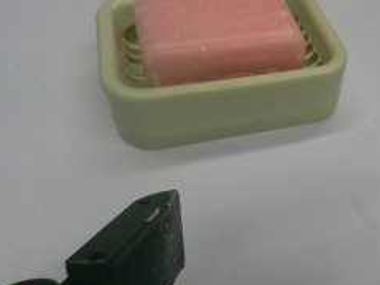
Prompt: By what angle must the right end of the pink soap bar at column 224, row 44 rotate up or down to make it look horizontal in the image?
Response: turn it down by 4 degrees

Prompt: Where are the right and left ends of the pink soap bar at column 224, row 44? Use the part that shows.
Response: column 304, row 39 and column 140, row 50

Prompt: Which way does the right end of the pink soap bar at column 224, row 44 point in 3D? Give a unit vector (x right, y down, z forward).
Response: x=0.99, y=-0.14, z=-0.01

